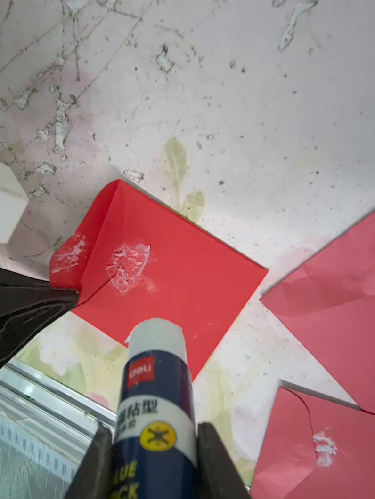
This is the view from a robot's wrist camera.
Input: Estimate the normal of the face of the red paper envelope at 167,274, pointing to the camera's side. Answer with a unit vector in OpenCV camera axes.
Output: (-0.23, 0.31, -0.92)
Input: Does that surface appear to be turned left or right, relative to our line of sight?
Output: Left.
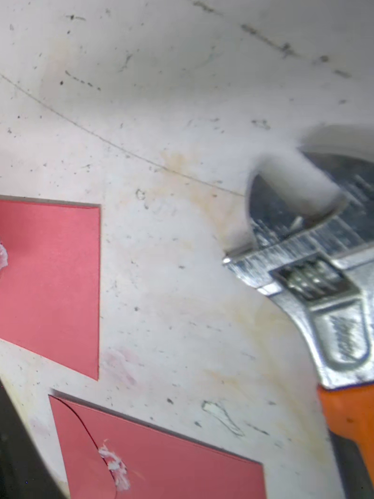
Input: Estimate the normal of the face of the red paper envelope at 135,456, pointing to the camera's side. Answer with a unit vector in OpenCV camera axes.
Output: (-0.10, 0.35, -0.93)
